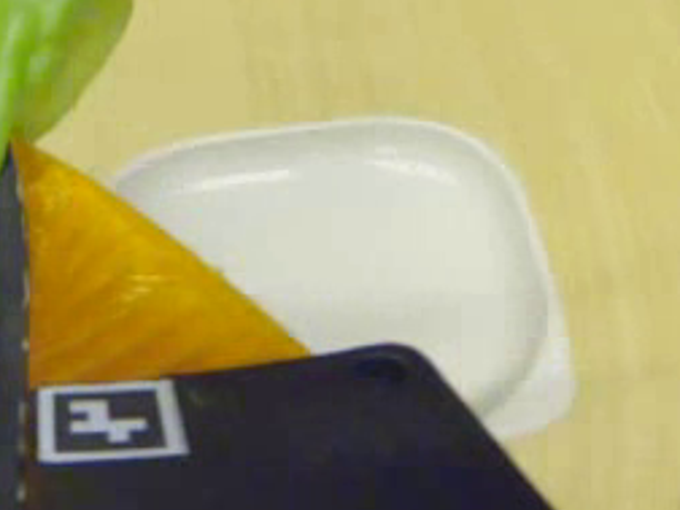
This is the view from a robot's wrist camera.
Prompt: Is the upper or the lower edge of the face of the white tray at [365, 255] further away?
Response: The upper edge.

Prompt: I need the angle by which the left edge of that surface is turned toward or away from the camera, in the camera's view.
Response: 7° toward the camera.

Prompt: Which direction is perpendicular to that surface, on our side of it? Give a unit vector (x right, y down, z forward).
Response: [0.09, -0.35, -0.93]

